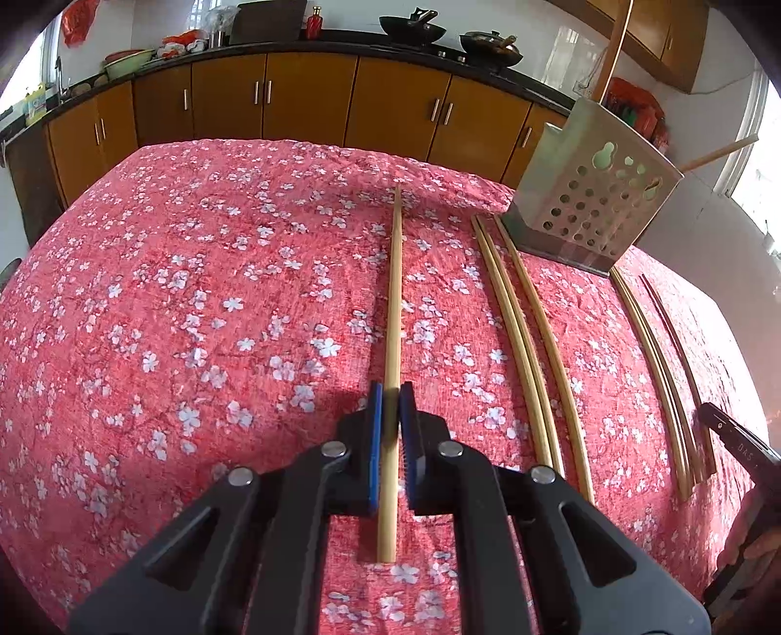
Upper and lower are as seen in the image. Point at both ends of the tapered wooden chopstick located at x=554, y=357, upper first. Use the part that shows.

x=495, y=216 and x=588, y=505

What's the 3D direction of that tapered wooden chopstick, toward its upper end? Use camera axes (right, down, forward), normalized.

(-0.01, -0.78, 0.63)

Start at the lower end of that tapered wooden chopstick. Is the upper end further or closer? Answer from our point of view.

Further.

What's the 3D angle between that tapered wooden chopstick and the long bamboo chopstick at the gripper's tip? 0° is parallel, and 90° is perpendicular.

3 degrees.

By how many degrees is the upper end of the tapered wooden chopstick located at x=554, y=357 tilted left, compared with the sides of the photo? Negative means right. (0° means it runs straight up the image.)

18

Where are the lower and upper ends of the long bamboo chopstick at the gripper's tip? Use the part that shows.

x=386, y=562 and x=397, y=185

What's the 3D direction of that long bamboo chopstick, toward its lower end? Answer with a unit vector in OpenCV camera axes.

(-0.03, 0.76, -0.64)

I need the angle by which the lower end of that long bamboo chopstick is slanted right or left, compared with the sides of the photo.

2 degrees left.

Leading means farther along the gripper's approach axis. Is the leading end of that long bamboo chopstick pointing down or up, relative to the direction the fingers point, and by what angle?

35 degrees up.

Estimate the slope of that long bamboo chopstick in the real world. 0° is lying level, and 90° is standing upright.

1 degree.

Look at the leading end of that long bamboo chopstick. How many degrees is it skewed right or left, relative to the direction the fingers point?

2 degrees right.

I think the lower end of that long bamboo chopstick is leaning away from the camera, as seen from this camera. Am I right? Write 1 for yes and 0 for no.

0

